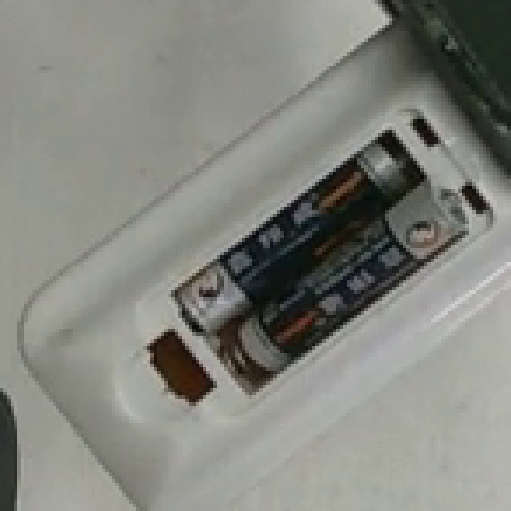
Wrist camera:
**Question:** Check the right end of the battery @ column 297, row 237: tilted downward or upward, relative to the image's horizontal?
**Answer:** up

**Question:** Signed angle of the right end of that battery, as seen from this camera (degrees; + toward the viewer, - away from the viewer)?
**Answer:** 3

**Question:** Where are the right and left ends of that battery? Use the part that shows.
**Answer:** column 405, row 154 and column 188, row 320

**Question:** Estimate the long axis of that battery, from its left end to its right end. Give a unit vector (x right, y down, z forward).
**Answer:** (0.79, -0.61, -0.08)

